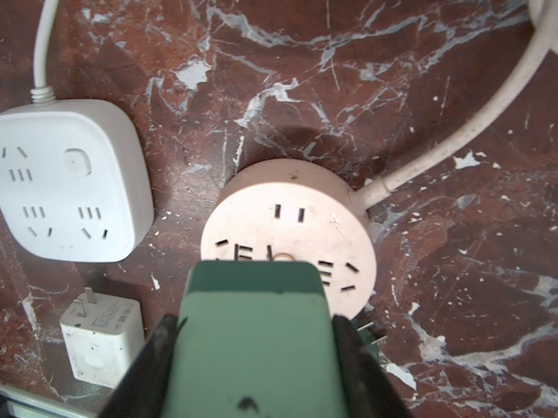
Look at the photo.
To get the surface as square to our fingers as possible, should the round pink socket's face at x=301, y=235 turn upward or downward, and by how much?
Turn it downward by 6°.

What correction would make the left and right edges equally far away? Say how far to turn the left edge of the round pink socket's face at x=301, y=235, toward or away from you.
Turn it toward me by 6°.

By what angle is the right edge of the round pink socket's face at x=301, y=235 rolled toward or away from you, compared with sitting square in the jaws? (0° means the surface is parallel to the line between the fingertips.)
Toward me by 13°.

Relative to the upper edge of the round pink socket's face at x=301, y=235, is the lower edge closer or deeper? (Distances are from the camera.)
Deeper.

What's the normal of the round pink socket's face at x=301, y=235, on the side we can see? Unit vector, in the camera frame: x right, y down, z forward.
(-0.13, 0.52, -0.84)

